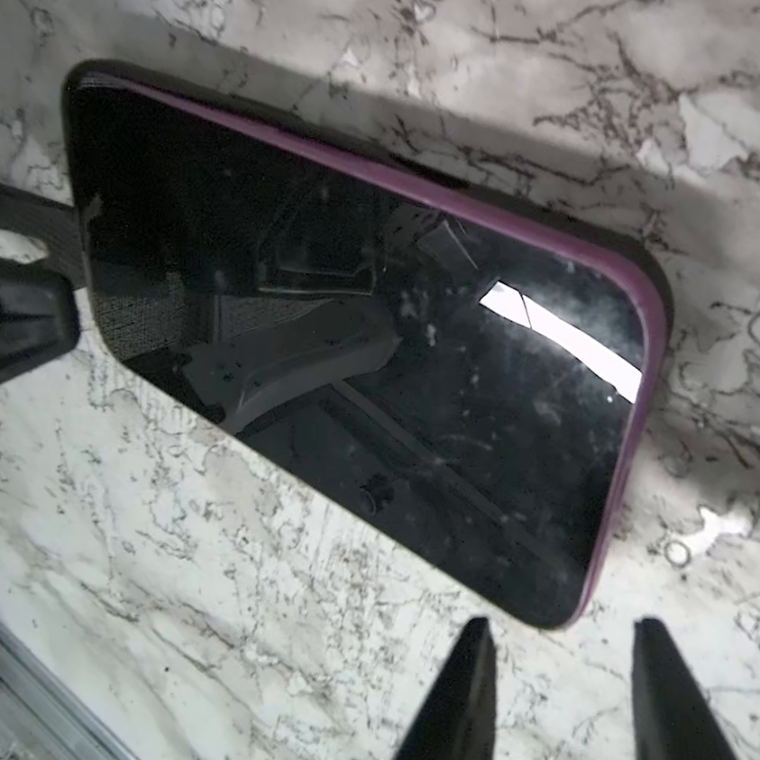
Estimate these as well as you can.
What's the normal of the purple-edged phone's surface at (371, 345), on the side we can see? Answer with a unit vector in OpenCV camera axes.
(-0.63, 0.37, -0.68)

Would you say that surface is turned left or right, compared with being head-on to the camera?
left

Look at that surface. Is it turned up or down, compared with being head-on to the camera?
down

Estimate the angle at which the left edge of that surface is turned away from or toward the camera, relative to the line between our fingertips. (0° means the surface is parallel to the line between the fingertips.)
24° away

